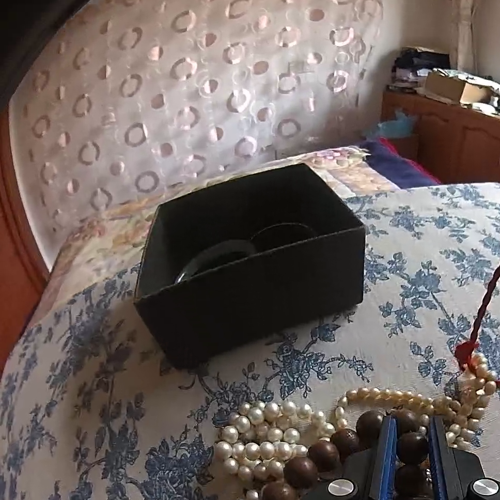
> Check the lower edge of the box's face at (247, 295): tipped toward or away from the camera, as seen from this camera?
away
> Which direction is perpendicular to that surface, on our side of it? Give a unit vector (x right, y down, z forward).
(0.16, 0.49, -0.85)
